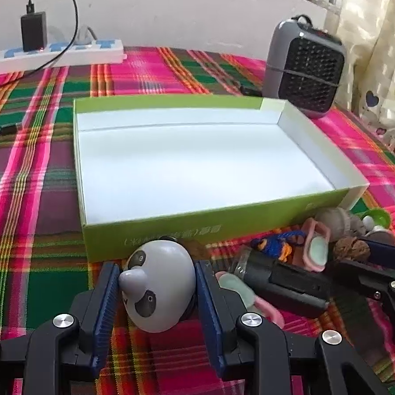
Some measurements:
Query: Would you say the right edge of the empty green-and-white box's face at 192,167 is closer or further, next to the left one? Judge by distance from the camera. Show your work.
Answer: Normal (right, down, forward): (0.21, -0.68, -0.70)
Result: further
